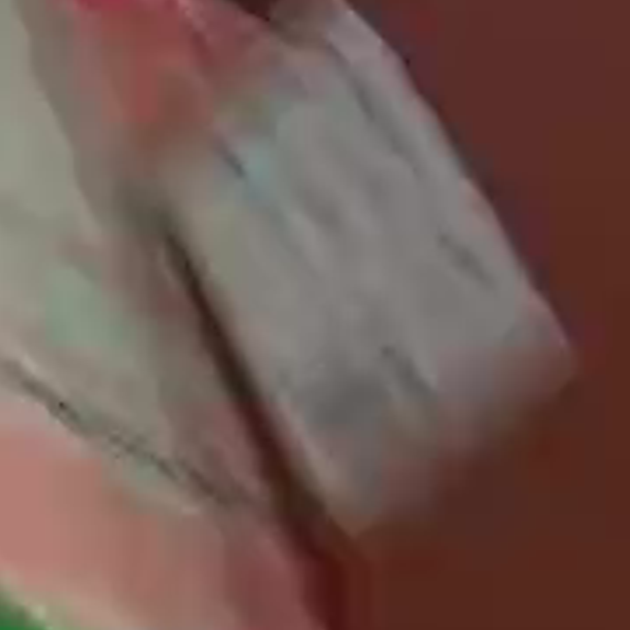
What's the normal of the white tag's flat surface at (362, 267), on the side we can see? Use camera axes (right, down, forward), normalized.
x=-0.58, y=-0.26, z=-0.77
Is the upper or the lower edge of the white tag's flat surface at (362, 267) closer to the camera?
The lower edge
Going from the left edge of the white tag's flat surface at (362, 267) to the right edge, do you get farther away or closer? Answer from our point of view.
Closer
